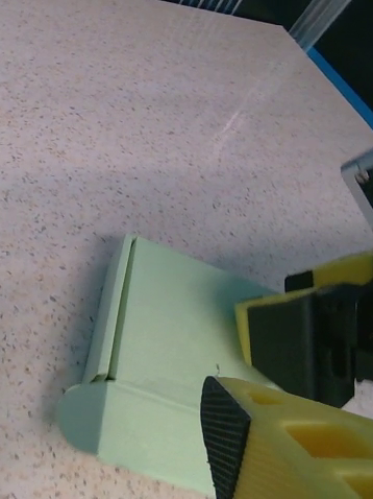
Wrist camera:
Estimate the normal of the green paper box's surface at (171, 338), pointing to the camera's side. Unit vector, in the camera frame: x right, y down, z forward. [0.50, -0.56, -0.66]
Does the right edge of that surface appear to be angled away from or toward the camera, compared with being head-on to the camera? Away from the camera
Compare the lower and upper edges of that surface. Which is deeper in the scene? The upper edge
